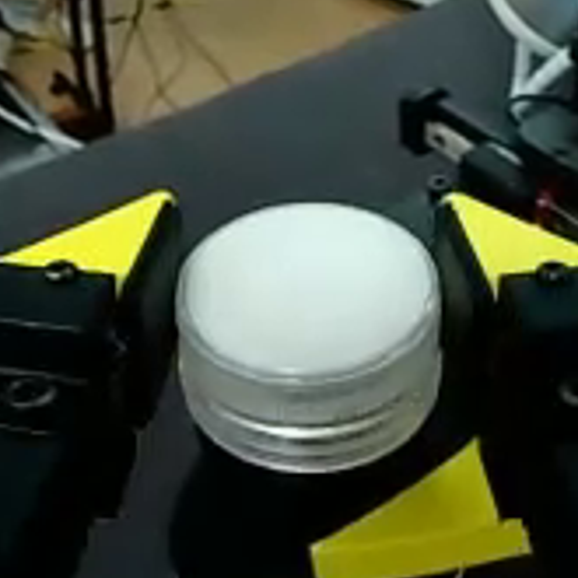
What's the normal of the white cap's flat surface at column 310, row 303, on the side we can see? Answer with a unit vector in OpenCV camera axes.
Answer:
x=-0.03, y=-0.66, z=-0.75
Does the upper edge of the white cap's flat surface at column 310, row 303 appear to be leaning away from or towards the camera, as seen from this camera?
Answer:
Away
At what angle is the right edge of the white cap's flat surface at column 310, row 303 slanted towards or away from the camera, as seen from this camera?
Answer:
Towards by 1°
